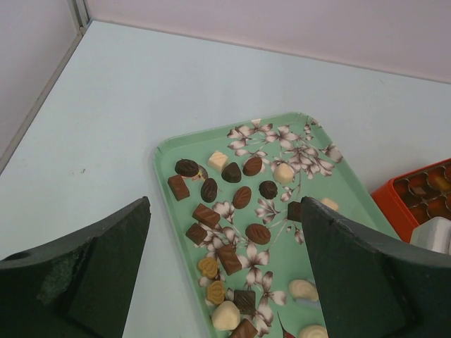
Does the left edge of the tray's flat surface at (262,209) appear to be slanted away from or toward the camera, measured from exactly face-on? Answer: Toward
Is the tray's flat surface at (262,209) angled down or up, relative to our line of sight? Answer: Up
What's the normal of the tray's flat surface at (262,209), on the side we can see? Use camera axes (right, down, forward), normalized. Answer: x=0.15, y=-0.54, z=-0.83
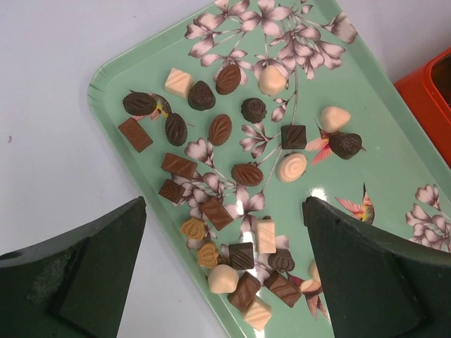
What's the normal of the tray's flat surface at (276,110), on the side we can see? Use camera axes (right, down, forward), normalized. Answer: x=0.05, y=-0.10, z=-0.99
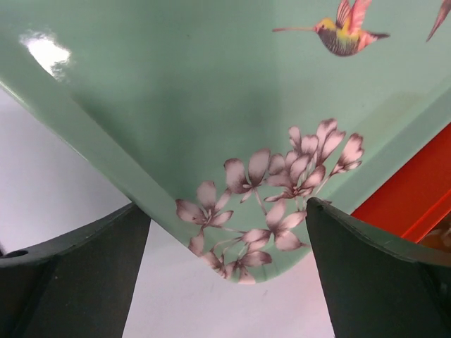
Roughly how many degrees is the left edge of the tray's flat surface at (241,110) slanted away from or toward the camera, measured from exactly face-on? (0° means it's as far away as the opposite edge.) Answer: Toward by 25 deg
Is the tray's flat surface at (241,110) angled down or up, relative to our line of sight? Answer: Down
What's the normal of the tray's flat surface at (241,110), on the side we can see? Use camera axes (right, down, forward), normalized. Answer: x=0.36, y=0.39, z=-0.84
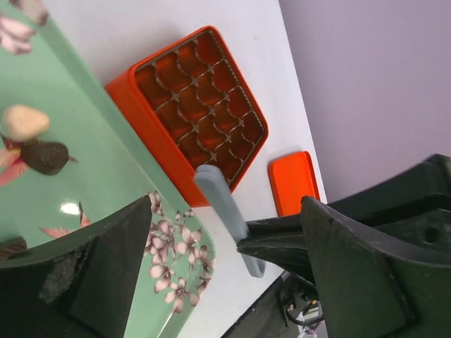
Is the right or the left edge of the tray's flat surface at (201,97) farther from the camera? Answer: Right
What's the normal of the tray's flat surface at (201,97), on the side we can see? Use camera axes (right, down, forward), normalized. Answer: x=0.72, y=-0.12, z=-0.68
